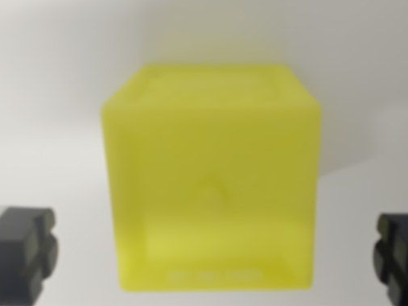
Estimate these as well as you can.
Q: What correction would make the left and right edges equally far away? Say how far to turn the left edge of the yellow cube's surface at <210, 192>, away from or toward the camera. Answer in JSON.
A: {"turn": "away", "degrees": 3}
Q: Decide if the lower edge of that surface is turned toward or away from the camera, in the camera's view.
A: Away.
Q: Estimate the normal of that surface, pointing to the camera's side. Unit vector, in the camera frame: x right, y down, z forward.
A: [0.04, 0.41, -0.91]
